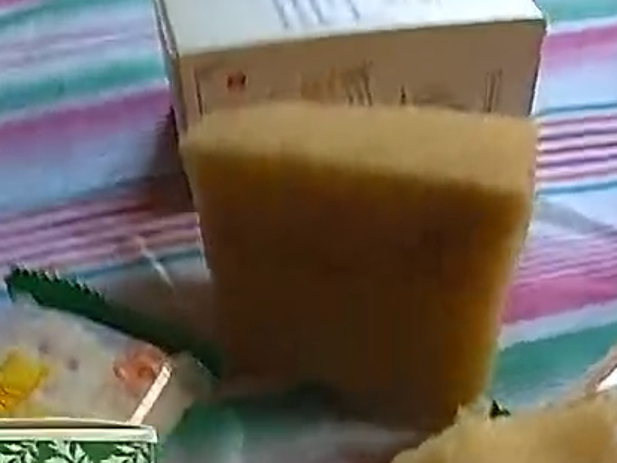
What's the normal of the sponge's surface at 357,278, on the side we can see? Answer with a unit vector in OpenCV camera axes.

x=-0.28, y=0.48, z=-0.83

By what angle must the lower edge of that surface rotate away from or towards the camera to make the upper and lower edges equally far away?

turn it towards the camera by 32°

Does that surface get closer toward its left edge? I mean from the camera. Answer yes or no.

no

